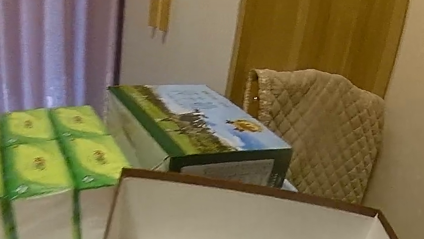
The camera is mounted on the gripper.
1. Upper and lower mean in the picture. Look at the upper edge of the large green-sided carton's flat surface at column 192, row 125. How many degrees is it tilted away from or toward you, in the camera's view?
away from me by 67 deg
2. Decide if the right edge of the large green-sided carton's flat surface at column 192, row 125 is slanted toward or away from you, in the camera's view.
away from me
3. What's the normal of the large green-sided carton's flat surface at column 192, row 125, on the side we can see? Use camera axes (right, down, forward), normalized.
x=0.18, y=-0.91, z=-0.36
